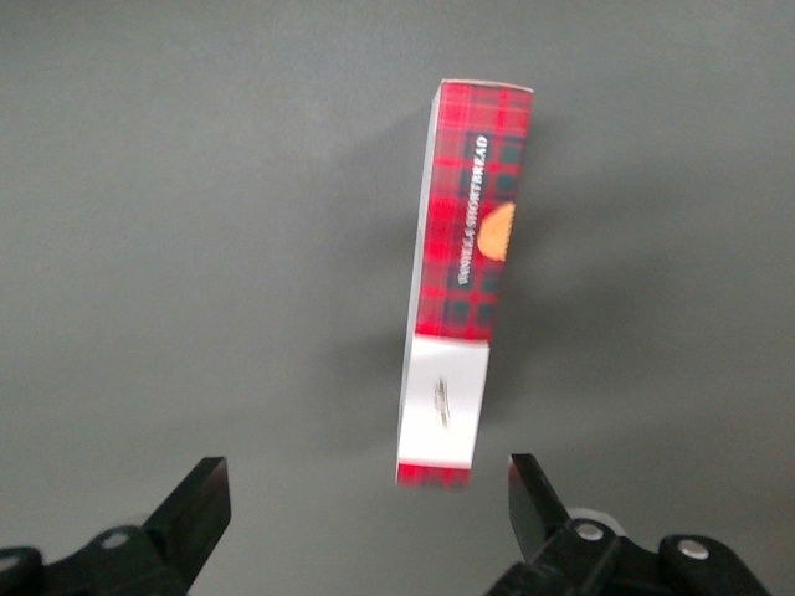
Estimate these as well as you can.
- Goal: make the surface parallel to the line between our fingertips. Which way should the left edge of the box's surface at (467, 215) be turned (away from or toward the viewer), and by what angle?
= Turn it toward the viewer by 1 degree
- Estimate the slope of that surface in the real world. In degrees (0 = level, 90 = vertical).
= 1 degree
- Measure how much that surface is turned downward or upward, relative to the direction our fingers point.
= Downward by 10 degrees
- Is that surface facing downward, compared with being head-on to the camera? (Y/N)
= Y
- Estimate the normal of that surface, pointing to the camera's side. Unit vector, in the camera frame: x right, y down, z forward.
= x=-0.02, y=0.31, z=-0.95
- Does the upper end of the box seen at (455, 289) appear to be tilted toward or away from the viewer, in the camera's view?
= Toward the viewer
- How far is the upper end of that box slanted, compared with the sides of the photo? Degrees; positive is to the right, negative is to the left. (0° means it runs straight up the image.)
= 9
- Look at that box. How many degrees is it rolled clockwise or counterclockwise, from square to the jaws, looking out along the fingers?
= Clockwise by 7 degrees
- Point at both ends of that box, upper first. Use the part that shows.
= (487, 82) and (424, 488)
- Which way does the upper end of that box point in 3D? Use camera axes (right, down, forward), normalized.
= x=0.10, y=-0.94, z=-0.34
